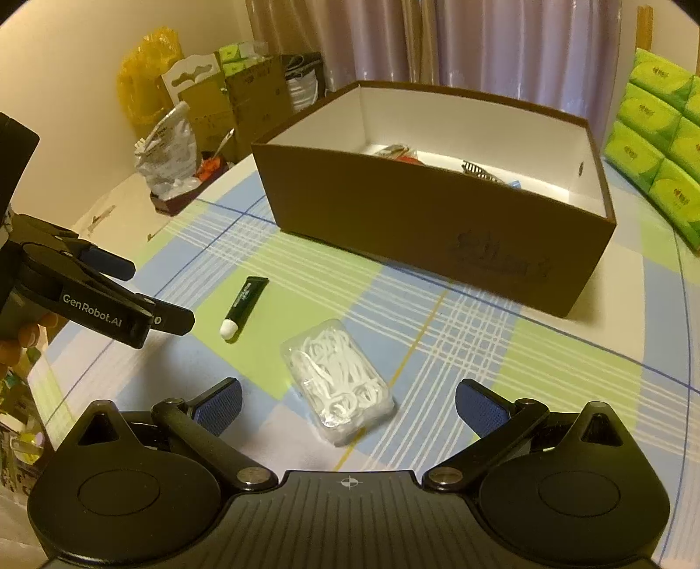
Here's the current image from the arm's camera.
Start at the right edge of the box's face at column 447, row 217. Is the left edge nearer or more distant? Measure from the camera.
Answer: more distant
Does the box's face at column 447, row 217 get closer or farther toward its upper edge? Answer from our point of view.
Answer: closer
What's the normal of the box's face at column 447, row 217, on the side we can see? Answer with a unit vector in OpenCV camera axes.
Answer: x=-0.48, y=0.72, z=-0.51
